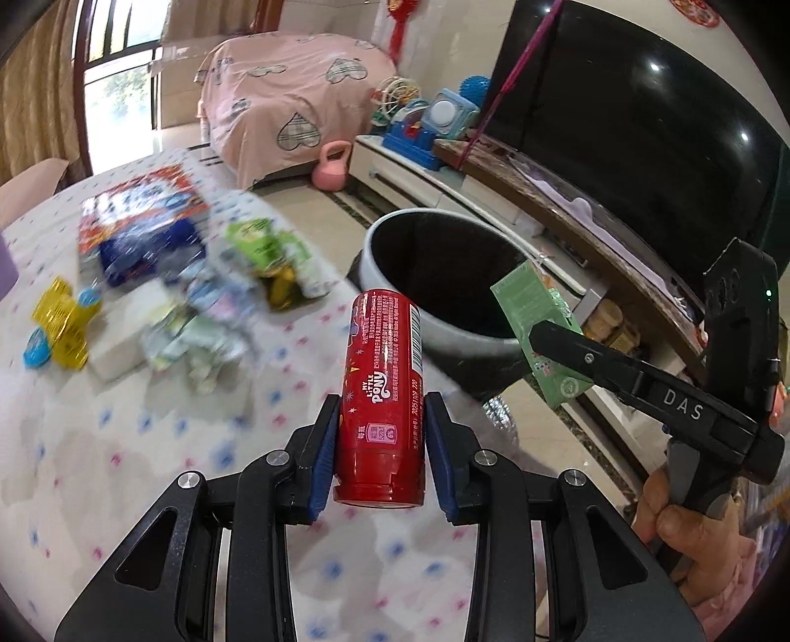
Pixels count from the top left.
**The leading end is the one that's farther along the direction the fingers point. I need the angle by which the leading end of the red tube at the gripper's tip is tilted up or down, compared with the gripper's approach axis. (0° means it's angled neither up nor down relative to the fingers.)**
up by 39 deg

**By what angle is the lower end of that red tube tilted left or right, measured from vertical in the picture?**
left by 3 deg

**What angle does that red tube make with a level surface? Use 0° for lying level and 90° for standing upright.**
5 deg

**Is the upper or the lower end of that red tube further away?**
upper

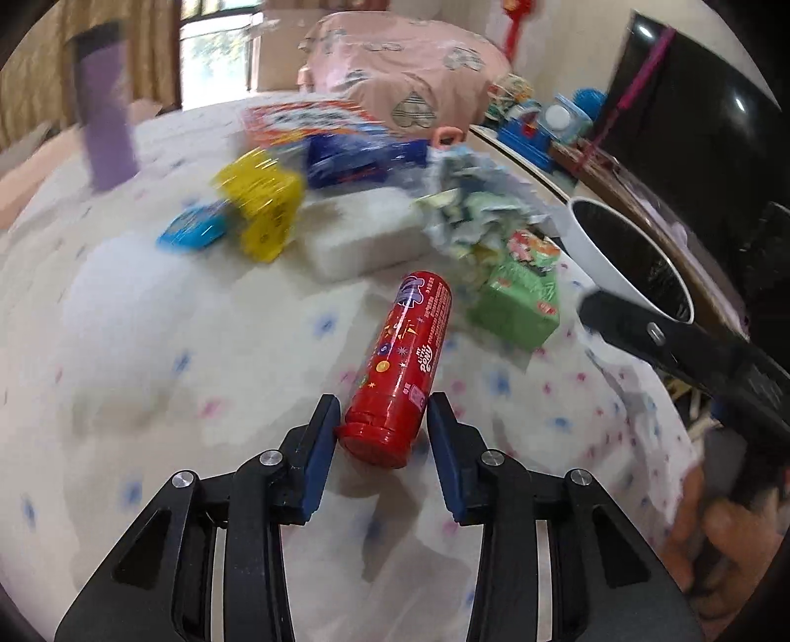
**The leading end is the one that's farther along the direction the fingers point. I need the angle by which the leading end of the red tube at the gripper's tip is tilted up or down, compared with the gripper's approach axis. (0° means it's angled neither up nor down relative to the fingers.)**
up by 37 deg

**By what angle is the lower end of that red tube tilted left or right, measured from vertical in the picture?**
left by 19 deg

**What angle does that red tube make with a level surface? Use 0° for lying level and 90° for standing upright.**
1 deg

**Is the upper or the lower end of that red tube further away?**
upper

